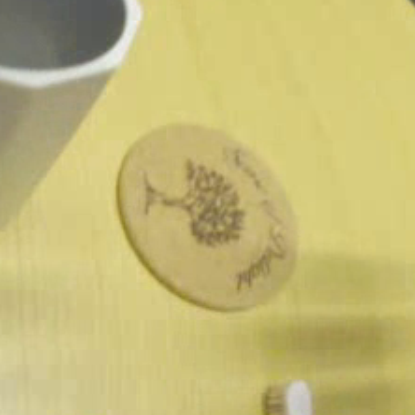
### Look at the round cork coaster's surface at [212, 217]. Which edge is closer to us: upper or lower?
Lower.

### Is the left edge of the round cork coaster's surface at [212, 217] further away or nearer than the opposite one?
Nearer.

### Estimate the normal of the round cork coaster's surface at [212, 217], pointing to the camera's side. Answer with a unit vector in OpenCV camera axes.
x=0.53, y=-0.44, z=-0.73

